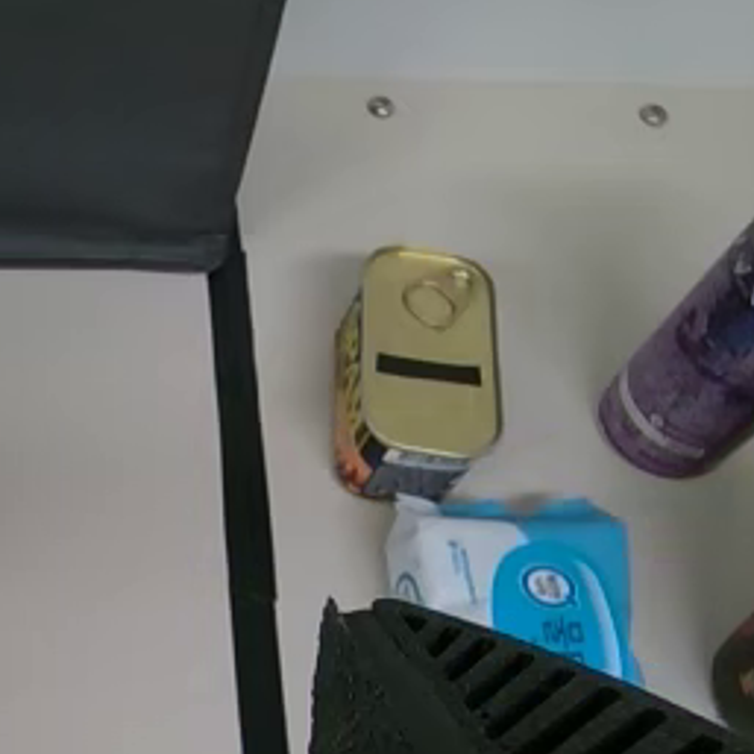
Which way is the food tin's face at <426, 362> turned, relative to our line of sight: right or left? Right
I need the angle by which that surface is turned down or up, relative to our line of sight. 36° up
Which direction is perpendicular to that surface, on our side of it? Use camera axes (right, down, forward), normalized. x=0.26, y=-0.55, z=-0.79
